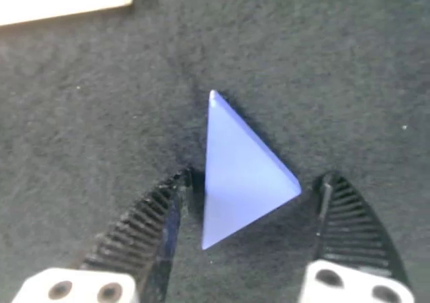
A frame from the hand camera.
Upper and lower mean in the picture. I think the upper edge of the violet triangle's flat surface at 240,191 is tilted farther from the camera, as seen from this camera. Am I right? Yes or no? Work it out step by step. Normal (right, down, forward): x=-0.10, y=0.45, z=-0.89
Result: no
